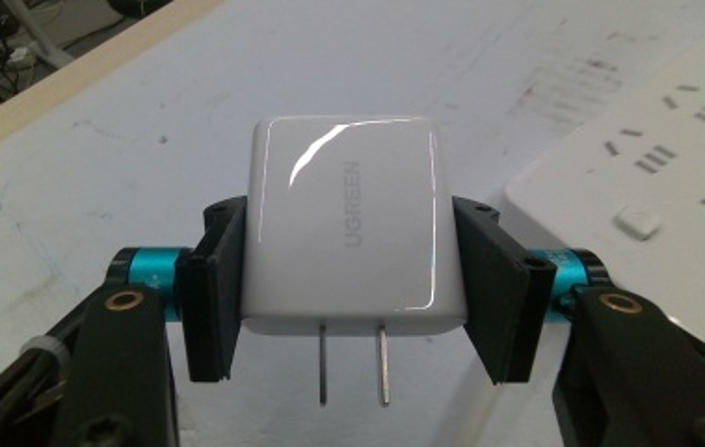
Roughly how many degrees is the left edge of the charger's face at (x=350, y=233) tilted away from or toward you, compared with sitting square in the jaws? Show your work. Normal (right, down, forward): [0.06, -0.40, -0.92]
Line between the fingertips: [0.99, 0.00, 0.10]
Result: 2 deg away from me
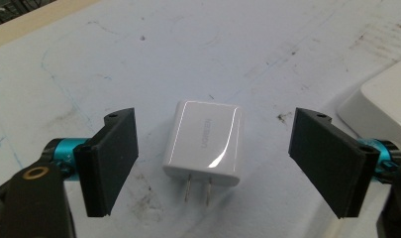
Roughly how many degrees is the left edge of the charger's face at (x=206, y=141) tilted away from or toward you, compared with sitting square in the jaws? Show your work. Normal (right, down, forward): [-0.01, -0.50, -0.86]
Line between the fingertips: [1.00, 0.01, 0.02]
Result: 2 deg away from me
